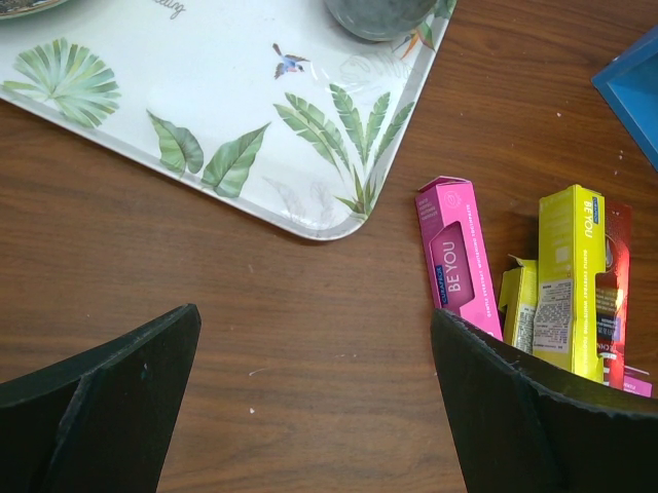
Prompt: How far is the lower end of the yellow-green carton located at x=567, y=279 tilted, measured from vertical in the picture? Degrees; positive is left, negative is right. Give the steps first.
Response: Ends: lower x=560, y=374; upper x=574, y=185
Result: 4

